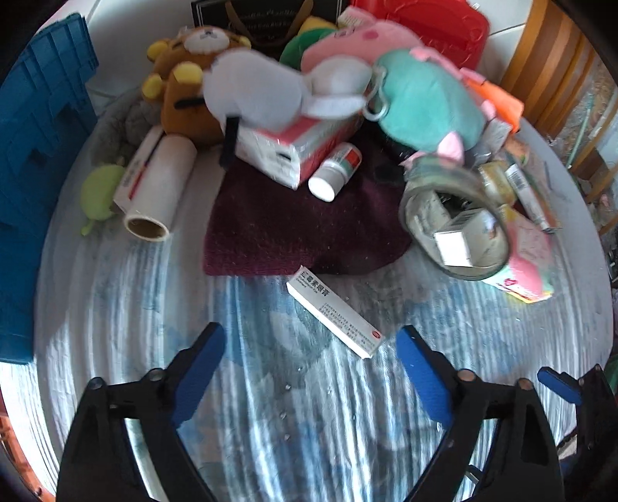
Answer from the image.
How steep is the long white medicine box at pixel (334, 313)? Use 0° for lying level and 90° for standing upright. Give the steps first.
Ends: right (377, 350); left (292, 275)
Axis, left to right (right, down, forward): [0.74, 0.64, -0.21]
Up: [0.04, -0.42, -0.91]
Result: 2°
